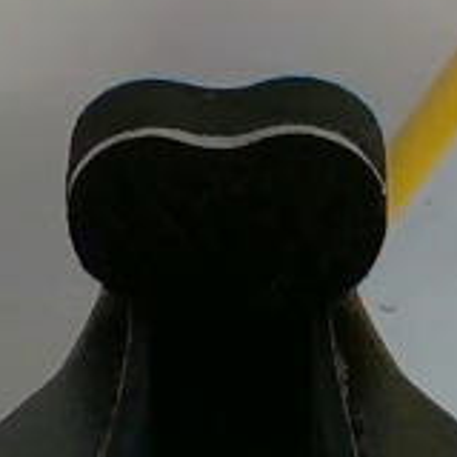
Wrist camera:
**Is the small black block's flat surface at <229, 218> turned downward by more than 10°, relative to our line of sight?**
yes

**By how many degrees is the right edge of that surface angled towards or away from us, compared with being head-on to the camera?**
4° towards

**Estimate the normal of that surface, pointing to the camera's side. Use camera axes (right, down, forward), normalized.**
(-0.07, 0.41, -0.91)

